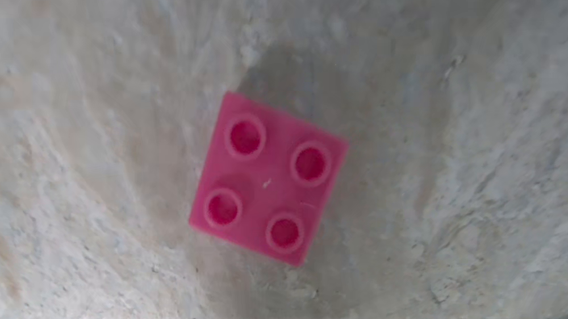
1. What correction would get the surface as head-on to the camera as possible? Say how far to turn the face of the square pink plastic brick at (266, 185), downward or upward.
Turn it up by 6 deg.
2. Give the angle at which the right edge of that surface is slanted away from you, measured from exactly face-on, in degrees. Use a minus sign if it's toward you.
3
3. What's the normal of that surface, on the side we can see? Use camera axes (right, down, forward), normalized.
(0.09, 0.05, -0.99)
